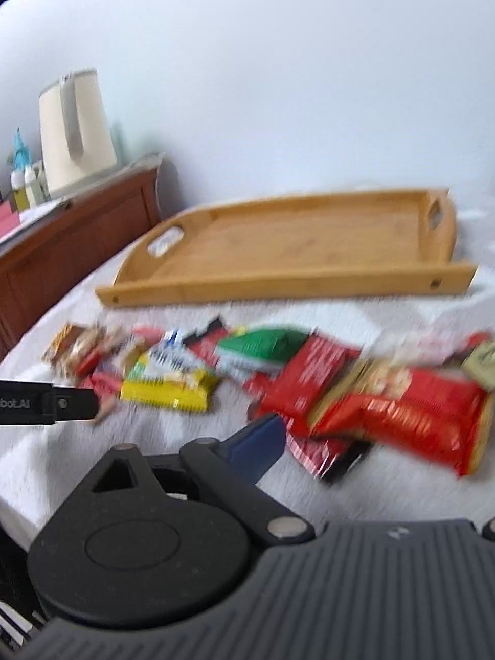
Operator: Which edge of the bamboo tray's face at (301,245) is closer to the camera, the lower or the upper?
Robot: Lower.
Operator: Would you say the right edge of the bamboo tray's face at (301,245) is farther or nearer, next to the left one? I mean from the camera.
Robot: Nearer.
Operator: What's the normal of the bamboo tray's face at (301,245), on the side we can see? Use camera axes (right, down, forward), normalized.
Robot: [-0.26, -0.82, -0.51]
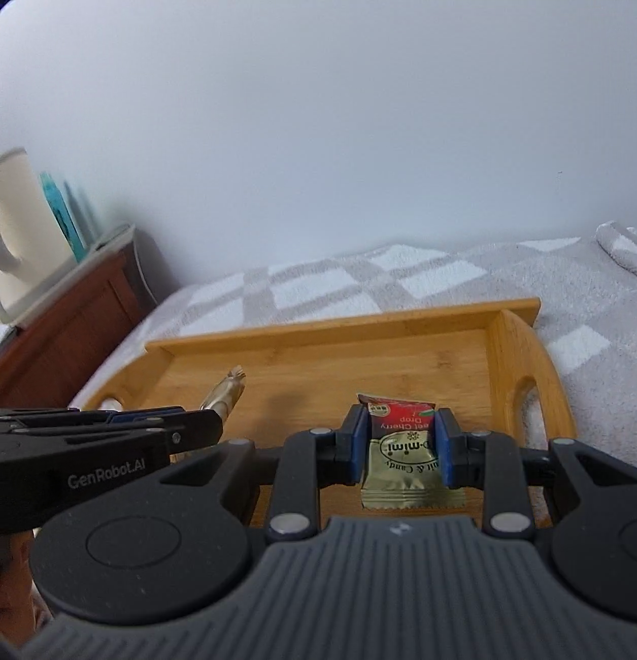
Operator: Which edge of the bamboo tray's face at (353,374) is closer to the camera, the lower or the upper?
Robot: Lower.
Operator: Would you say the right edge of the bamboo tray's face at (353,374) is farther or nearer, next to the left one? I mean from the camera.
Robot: Nearer.
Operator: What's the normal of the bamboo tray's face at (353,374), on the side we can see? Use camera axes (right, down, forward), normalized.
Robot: [-0.32, -0.79, -0.53]
